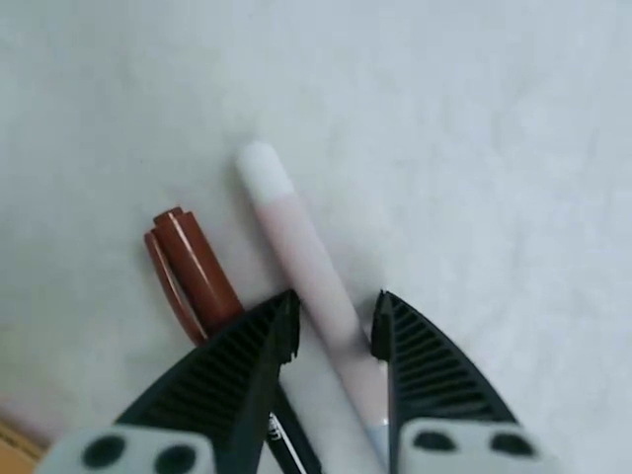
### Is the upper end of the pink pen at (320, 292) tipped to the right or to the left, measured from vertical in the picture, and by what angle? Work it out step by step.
Ends: upper (249, 143); lower (397, 454)
Result: Left by 25°

